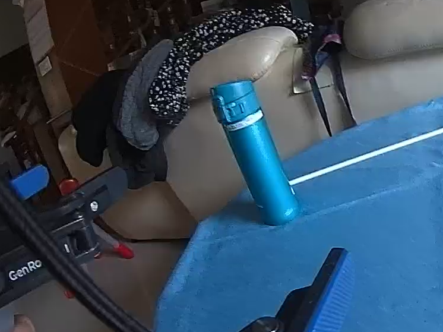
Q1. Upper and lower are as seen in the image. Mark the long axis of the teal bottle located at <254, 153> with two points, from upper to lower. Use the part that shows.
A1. <230, 80> and <283, 224>

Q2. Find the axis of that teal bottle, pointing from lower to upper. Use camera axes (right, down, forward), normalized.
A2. (-0.38, -0.85, -0.36)

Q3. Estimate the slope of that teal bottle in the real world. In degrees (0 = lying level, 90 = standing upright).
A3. 88 deg.

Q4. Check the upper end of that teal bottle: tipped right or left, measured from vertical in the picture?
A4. Left.

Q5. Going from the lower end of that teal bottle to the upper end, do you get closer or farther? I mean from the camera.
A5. Closer.

